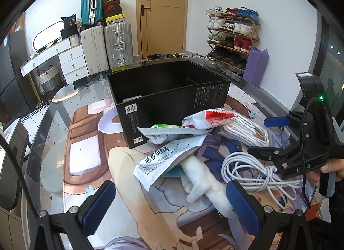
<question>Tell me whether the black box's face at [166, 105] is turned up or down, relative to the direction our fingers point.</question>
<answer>Down.</answer>
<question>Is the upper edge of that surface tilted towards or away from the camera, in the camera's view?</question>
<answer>Towards.</answer>
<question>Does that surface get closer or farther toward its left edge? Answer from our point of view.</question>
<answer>Closer.</answer>
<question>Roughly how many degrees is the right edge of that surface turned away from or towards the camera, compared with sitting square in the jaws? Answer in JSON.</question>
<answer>{"direction": "away", "degrees": 29}</answer>
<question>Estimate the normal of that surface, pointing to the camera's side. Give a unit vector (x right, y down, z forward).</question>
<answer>(0.49, 0.59, -0.64)</answer>
